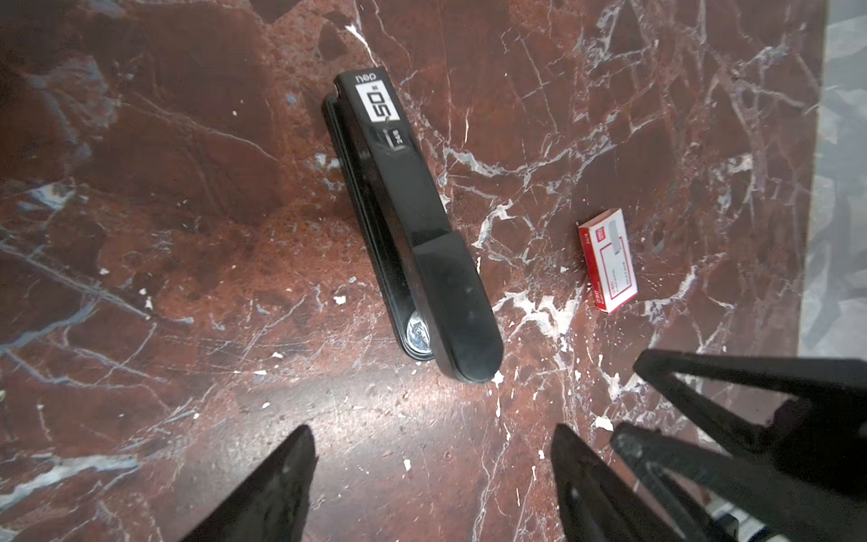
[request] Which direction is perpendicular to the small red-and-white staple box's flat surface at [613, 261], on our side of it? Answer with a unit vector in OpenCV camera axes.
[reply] [0.38, 0.09, -0.92]
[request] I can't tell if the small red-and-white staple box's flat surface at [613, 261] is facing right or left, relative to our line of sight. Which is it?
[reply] right
